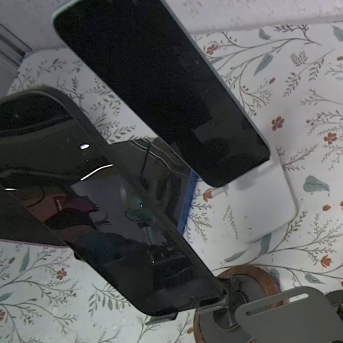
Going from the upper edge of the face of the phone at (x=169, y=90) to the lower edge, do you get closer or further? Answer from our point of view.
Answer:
further
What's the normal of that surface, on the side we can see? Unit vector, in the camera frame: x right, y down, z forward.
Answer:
x=-0.06, y=0.57, z=-0.82
